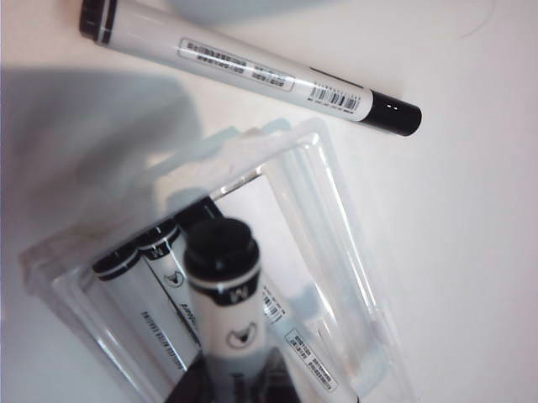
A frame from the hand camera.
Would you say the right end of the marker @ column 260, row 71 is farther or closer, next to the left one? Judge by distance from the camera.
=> farther
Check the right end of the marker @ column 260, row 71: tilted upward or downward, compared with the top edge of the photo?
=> downward
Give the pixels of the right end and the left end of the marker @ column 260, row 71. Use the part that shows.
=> column 419, row 124 and column 81, row 11
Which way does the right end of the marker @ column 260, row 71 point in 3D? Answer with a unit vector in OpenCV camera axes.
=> [0.87, 0.13, 0.48]
